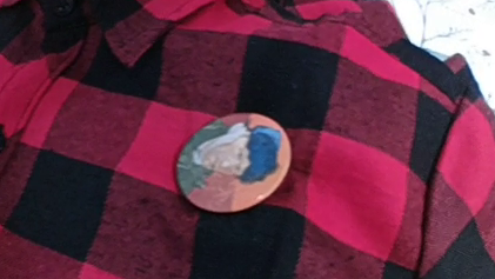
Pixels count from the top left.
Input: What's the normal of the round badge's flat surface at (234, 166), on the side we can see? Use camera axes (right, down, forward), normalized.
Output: x=-0.22, y=-0.57, z=-0.79
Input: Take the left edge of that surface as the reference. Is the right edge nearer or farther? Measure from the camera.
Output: nearer
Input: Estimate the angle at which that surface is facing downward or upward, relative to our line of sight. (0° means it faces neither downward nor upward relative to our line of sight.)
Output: up by 32 degrees
